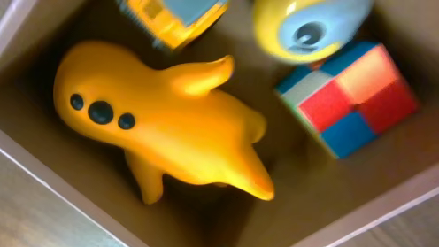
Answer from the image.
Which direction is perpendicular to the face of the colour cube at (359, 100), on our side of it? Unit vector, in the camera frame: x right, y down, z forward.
x=0.09, y=0.31, z=-0.95
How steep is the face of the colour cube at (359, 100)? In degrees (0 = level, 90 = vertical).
4°.
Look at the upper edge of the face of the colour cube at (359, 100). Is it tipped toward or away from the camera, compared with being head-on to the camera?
Toward the camera.
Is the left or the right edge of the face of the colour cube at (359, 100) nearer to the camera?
The left edge.
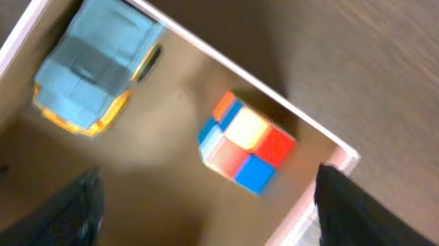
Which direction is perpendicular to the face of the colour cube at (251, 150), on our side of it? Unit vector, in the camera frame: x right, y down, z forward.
x=0.13, y=0.29, z=-0.95
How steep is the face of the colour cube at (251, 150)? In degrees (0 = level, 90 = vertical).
3°.
